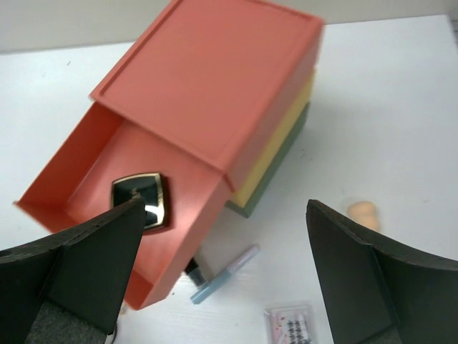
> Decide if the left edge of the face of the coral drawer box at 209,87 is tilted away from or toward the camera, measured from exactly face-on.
away from the camera
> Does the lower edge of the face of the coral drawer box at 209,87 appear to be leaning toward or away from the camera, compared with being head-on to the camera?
toward the camera
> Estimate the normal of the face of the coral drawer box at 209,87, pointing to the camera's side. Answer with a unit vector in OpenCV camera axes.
[-0.17, -0.34, -0.92]
